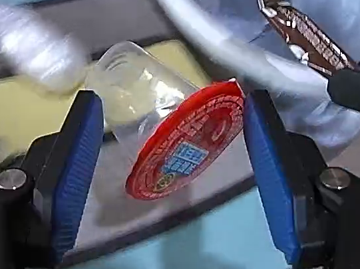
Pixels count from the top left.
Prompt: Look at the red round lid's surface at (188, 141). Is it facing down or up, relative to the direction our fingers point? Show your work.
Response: Normal (right, down, forward): [0.62, 0.65, -0.43]
Fingers: [-0.02, -0.58, 0.82]
Result: down

